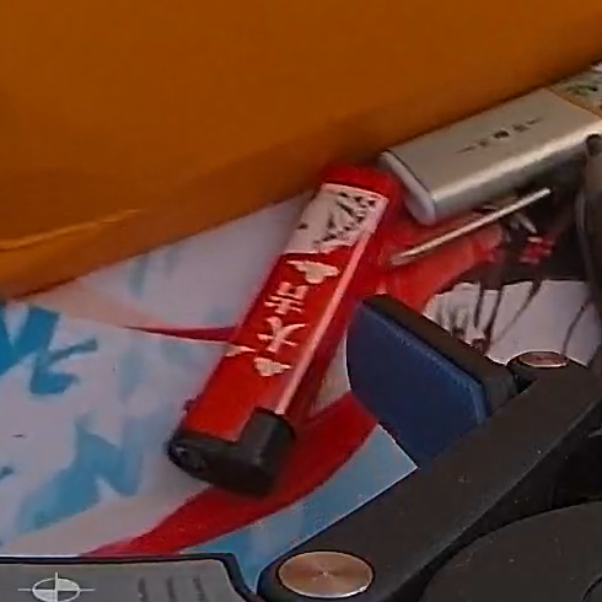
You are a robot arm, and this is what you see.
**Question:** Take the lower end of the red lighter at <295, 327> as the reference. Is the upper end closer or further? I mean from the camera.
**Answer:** Further

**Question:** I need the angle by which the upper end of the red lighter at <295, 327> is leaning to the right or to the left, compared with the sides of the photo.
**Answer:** 27° to the right

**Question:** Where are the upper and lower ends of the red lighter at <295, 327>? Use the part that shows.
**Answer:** <371, 165> and <211, 485>

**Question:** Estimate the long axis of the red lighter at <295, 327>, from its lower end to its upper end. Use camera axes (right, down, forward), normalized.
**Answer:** [0.34, -0.70, 0.62]

